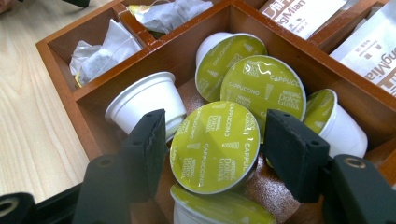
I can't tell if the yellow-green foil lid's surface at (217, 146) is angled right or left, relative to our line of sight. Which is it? Left
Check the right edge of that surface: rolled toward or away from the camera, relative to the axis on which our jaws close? Toward the camera
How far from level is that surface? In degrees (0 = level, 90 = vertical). 21°
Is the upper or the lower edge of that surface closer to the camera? The lower edge
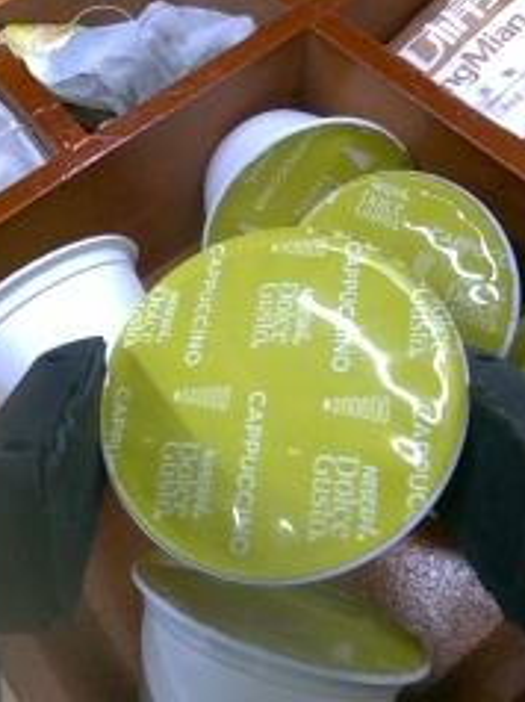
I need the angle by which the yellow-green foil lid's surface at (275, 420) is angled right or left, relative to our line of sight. Left by 6°
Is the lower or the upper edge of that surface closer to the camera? The lower edge
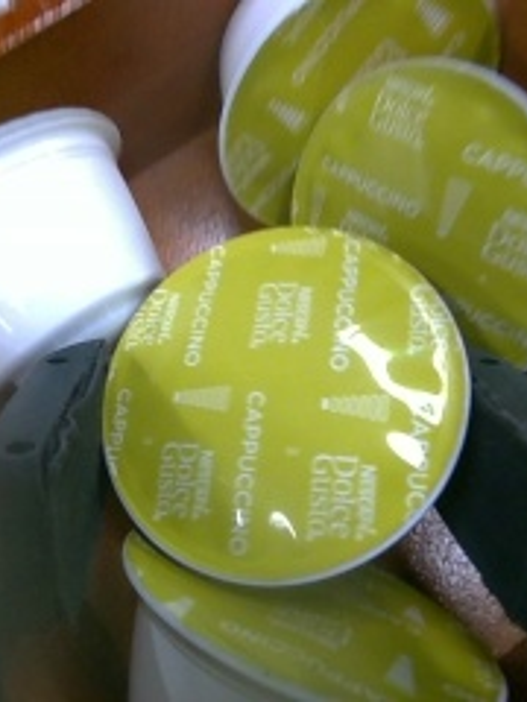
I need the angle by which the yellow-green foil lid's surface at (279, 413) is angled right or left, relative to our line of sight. Left by 10°
